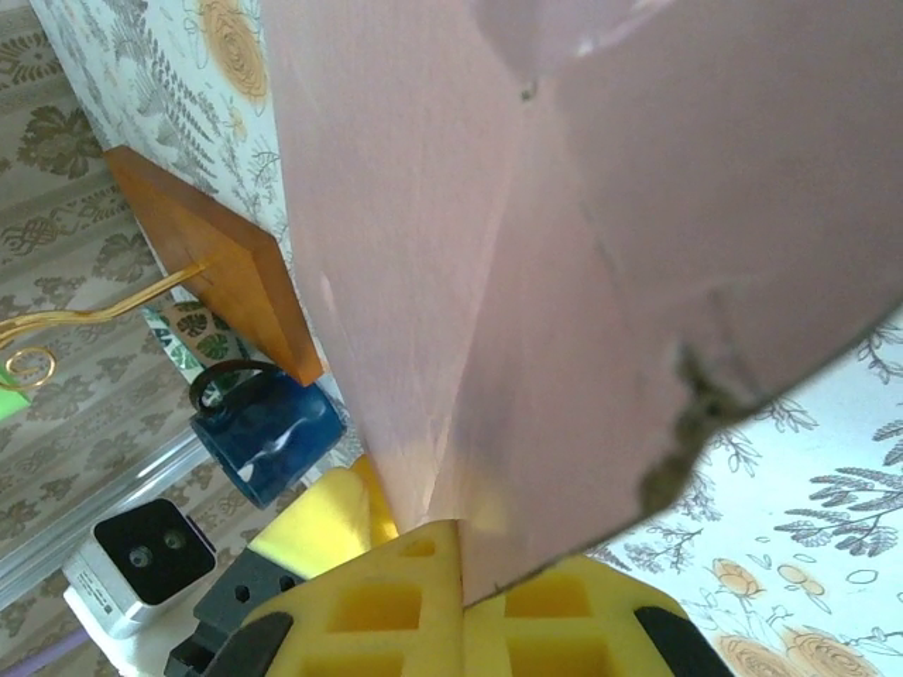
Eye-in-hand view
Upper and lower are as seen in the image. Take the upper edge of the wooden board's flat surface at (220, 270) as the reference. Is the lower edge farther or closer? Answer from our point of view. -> Farther
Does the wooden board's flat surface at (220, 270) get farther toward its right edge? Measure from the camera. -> No
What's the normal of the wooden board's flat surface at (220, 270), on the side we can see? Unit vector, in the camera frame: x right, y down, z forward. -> (-0.67, 0.56, -0.49)
